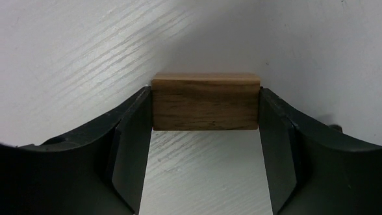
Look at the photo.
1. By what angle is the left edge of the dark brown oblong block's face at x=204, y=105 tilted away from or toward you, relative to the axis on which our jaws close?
3° toward
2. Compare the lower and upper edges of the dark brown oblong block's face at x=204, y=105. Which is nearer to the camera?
Upper
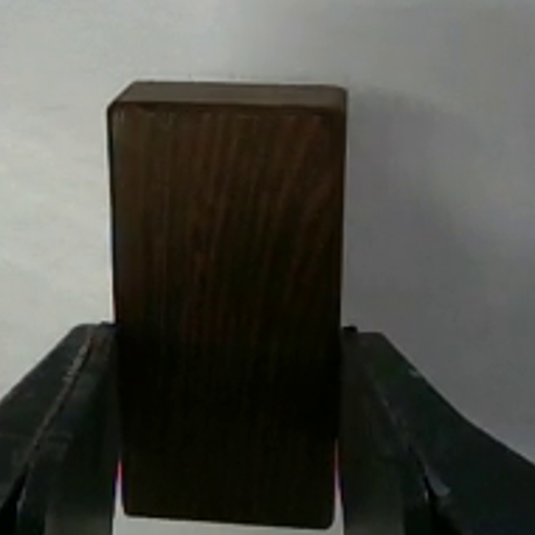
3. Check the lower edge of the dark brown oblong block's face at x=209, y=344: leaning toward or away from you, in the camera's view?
Away
